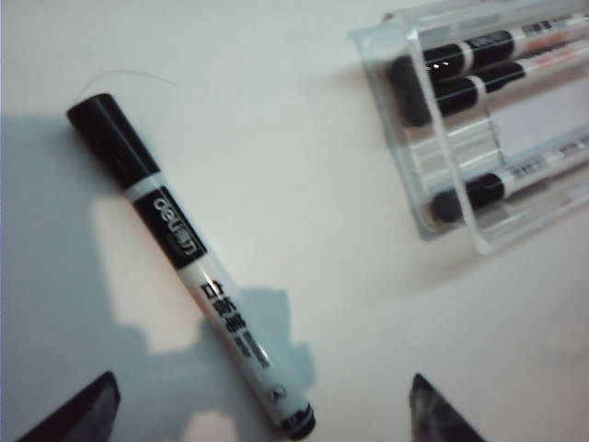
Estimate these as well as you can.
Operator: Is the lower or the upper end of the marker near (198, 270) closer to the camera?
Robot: The upper end.
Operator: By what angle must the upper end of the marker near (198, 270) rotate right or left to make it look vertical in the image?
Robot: Turn it 31 degrees right.
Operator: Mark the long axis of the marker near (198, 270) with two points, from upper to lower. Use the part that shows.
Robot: (91, 97) and (301, 440)
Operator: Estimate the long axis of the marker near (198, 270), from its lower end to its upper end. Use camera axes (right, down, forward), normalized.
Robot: [-0.48, -0.86, -0.14]
